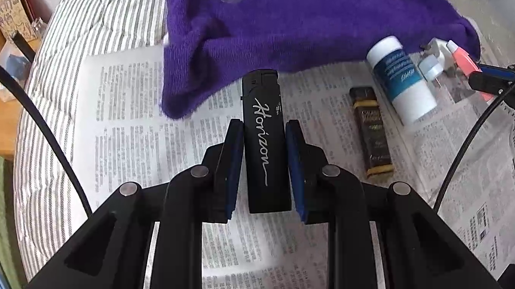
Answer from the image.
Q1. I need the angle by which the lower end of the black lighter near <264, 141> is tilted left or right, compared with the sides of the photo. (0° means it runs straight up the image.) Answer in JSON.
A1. {"direction": "right", "degrees": 5}

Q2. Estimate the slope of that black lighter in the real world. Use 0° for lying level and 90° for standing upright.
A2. 3 degrees

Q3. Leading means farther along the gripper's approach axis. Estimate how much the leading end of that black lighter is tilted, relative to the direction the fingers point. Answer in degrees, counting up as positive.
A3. 43

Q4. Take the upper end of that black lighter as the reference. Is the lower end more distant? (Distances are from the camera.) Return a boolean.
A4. false

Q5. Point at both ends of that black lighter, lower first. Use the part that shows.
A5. <270, 212> and <258, 69>

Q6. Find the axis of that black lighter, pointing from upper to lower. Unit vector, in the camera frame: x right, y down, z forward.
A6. x=0.07, y=0.97, z=-0.22

